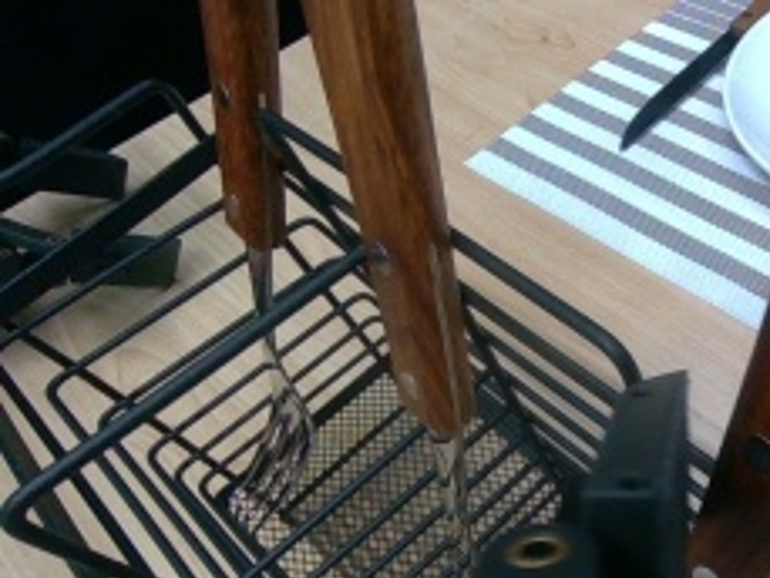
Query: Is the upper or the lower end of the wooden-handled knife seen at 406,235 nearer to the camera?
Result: Upper
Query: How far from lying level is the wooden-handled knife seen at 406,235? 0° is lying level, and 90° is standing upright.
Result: 70 degrees
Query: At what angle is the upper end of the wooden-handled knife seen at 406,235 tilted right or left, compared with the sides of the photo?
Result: Left by 12 degrees
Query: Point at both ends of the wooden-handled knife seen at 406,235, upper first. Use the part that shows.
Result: 358,1 and 447,438
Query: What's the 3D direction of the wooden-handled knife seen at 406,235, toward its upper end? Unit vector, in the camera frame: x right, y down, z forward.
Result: [-0.16, -0.85, -0.50]
